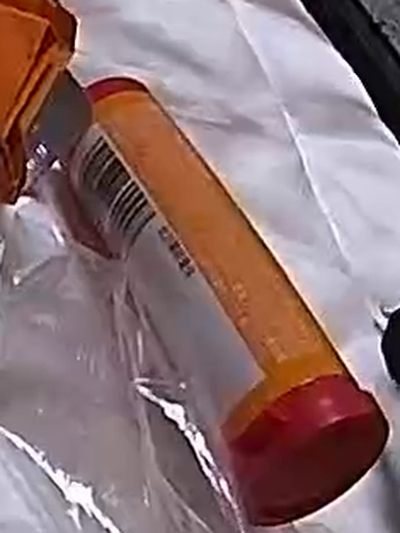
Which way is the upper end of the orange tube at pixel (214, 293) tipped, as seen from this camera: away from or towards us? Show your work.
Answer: Ends: upper (80, 94); lower (329, 502)
Axis, lower to upper (right, down, forward): (-0.45, -0.67, 0.59)
Result: Away
